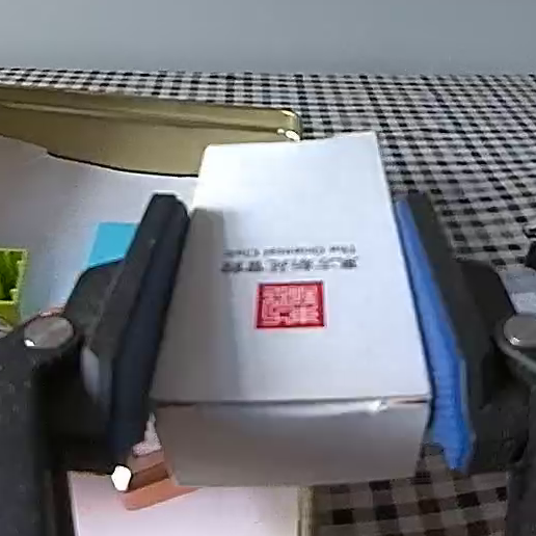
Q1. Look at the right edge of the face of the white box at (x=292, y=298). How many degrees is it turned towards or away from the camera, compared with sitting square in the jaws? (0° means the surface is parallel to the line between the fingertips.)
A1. 4 degrees towards

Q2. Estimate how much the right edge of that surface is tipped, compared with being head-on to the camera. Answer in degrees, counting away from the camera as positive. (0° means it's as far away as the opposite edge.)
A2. -4

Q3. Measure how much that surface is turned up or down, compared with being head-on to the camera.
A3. 44 degrees up

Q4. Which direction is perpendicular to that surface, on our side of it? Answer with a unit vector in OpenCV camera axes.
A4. x=-0.07, y=-0.73, z=-0.68

